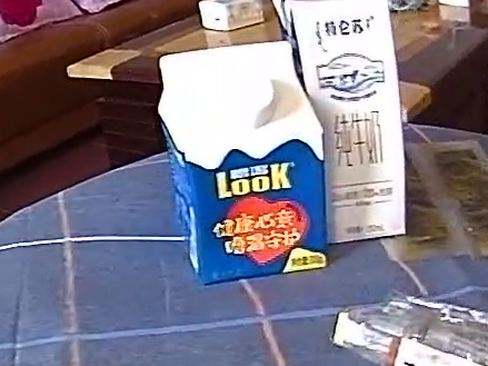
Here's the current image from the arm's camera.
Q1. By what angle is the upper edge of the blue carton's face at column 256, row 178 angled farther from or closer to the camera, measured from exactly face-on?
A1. 21 deg closer.

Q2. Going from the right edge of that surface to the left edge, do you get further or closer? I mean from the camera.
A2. Closer.

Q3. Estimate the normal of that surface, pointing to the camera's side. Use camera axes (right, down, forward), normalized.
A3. [0.26, 0.35, -0.90]

